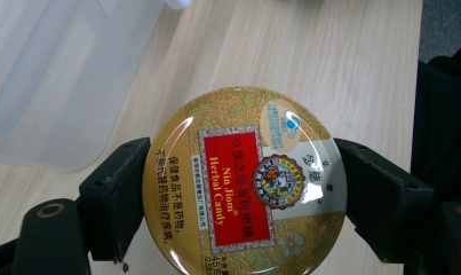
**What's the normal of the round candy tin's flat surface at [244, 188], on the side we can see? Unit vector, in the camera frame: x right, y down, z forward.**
x=0.07, y=-0.12, z=-0.99

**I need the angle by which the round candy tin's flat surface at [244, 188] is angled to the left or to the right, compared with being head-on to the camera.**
right by 7 degrees

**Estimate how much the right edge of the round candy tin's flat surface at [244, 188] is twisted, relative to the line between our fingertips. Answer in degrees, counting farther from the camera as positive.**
1

